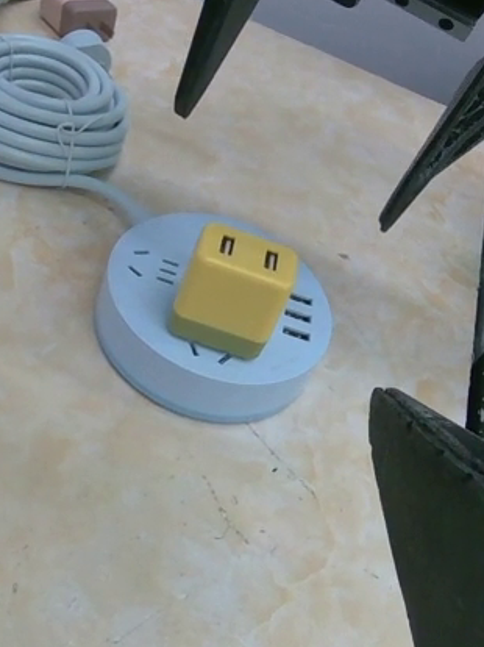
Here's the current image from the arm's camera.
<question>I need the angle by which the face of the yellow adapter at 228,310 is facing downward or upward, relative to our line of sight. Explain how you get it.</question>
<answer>Normal (right, down, forward): (-0.13, 0.67, -0.73)
Result: down by 42 degrees</answer>
